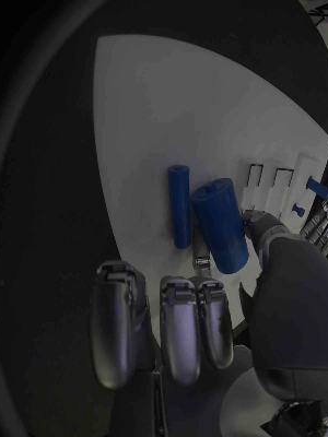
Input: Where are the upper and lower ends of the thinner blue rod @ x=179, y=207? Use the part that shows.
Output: x=177, y=165 and x=183, y=249
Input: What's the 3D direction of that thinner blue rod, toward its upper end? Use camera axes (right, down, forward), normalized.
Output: (-0.16, -0.86, -0.48)
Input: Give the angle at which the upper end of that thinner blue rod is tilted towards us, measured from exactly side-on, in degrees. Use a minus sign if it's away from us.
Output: 28
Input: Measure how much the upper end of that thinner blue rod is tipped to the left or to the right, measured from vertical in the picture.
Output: to the left by 4 degrees
